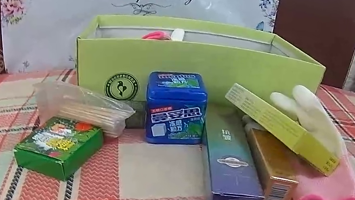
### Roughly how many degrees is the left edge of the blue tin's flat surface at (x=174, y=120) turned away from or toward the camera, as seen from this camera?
Toward by 4°

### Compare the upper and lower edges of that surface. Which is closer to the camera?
Upper

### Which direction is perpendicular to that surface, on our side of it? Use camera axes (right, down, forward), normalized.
[0.07, 0.39, -0.92]

